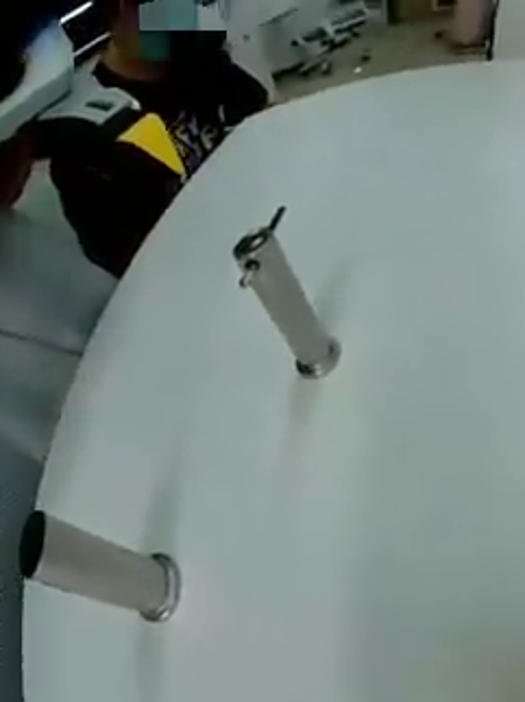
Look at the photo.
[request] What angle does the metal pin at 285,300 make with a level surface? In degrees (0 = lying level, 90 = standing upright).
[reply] 89 degrees
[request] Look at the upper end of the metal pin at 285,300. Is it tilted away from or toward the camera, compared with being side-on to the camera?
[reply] toward
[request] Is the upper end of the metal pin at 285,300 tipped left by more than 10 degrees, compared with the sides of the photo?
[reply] yes
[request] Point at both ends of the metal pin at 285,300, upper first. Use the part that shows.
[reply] 244,230 and 329,371
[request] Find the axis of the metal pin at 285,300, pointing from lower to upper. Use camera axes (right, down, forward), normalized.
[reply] [-0.49, -0.60, -0.63]
